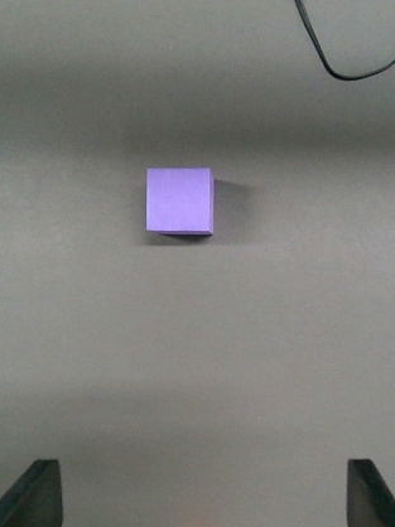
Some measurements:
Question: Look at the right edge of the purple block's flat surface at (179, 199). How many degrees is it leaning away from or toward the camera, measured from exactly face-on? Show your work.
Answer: Normal (right, down, forward): x=-0.08, y=0.01, z=-1.00
Result: toward by 7 deg

